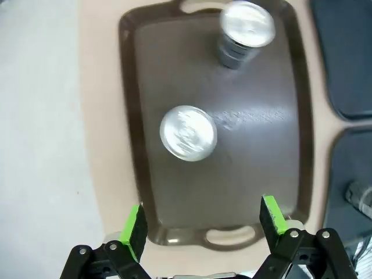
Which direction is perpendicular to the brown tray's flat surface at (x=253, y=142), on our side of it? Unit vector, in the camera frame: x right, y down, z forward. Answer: x=-0.06, y=0.14, z=-0.99
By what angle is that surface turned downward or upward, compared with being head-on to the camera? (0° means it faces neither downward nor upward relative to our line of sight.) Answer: 9 deg down
